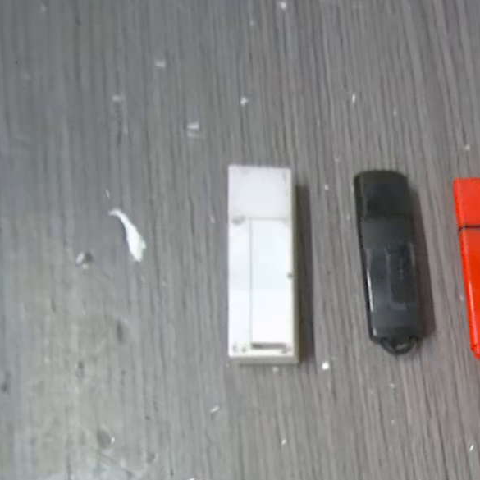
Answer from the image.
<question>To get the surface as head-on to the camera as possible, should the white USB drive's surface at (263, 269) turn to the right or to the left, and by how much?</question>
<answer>turn it to the right by 14 degrees</answer>
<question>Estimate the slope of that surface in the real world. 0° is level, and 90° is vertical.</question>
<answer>1 degree</answer>
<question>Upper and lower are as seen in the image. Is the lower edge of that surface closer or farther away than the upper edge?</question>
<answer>closer</answer>
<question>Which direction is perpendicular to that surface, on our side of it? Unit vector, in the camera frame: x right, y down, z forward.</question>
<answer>[-0.25, -0.45, -0.86]</answer>
